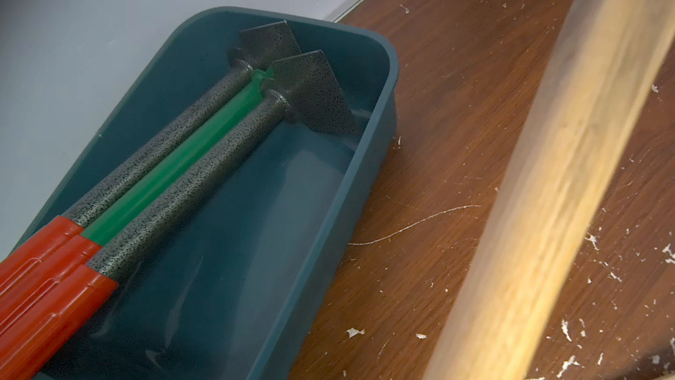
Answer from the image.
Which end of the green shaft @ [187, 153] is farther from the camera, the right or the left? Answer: The right end
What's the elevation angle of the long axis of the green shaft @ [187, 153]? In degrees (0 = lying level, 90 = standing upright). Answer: 11°
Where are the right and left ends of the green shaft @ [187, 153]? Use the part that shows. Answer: [270, 78] and [90, 240]
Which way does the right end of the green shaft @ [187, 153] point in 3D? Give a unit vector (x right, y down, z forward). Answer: [0.52, -0.66, 0.54]
